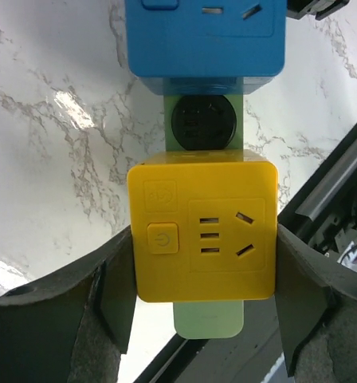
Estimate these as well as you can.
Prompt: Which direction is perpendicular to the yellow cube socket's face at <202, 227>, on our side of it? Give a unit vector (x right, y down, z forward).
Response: (-0.06, 0.20, -0.98)

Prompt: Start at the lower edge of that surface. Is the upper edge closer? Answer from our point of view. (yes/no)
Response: yes

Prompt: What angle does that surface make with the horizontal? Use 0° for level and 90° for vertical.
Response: 33°

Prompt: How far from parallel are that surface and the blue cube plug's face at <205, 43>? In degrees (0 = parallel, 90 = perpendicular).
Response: 2°

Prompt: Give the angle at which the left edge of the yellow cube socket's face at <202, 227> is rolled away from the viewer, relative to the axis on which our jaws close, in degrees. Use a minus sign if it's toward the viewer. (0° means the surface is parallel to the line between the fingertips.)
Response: -2

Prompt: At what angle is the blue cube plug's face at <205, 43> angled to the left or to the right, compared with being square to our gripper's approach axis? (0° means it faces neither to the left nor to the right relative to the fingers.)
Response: to the right by 4°

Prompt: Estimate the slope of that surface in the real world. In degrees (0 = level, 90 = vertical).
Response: 32°

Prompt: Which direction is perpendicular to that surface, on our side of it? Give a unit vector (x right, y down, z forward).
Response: (-0.05, 0.23, -0.97)

